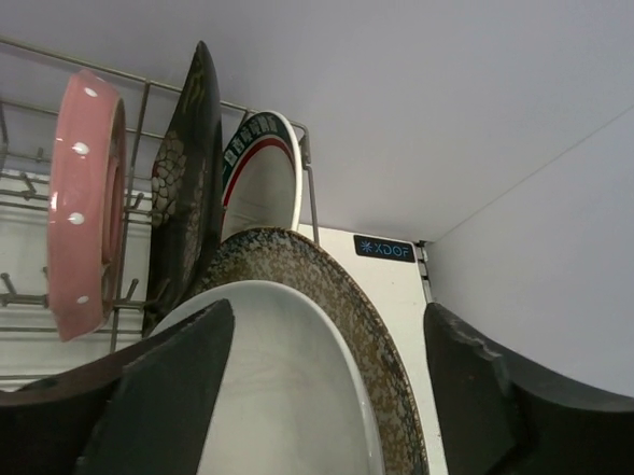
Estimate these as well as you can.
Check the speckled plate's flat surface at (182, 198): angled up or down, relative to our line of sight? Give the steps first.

Normal (right, down, forward): [-0.86, -0.12, -0.50]
Result: Up

